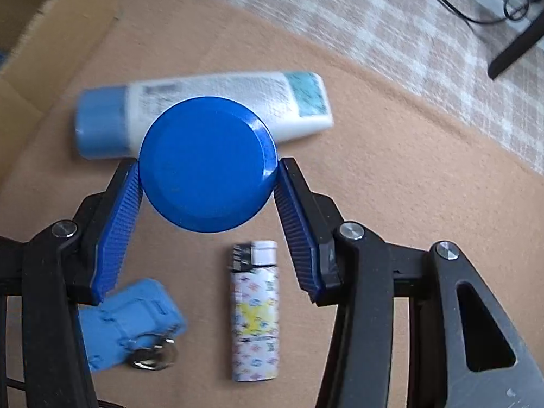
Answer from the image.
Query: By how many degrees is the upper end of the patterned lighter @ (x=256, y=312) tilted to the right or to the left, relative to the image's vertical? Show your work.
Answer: Ends: upper (x=251, y=241); lower (x=259, y=380)
Result: left by 3 deg
